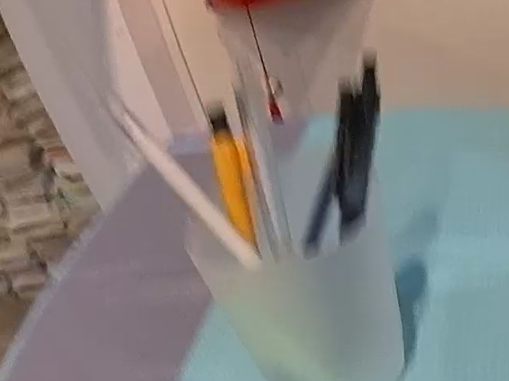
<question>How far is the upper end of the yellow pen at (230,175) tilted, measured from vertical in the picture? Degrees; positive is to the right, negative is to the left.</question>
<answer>-12</answer>
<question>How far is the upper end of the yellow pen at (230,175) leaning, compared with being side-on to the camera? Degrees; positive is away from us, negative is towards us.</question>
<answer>2</answer>
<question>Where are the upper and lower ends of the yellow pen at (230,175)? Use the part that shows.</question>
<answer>(216,104) and (247,247)</answer>
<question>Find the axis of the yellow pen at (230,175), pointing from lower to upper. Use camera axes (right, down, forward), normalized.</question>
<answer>[-0.24, -0.97, 0.00]</answer>
